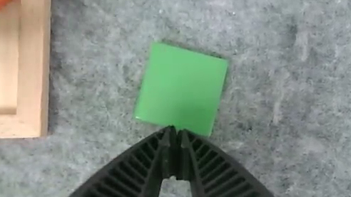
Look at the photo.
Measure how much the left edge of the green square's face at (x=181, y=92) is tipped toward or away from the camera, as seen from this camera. 6 degrees toward
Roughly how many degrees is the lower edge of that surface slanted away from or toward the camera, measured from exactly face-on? 2 degrees toward
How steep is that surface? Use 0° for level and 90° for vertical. 1 degree
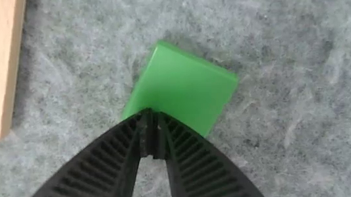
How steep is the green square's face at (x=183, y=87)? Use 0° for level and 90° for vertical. 8 degrees
